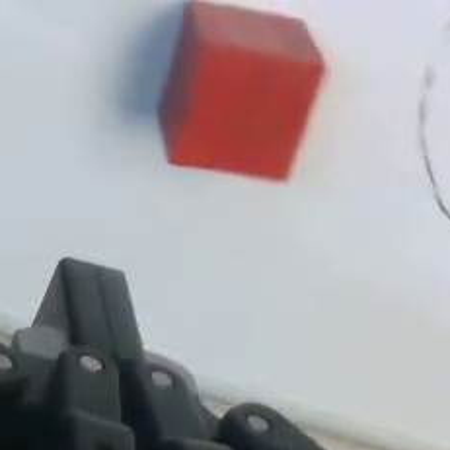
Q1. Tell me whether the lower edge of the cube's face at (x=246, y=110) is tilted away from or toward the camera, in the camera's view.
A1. Away from the camera.

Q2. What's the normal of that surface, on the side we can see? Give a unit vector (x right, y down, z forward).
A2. [0.08, 0.46, -0.88]

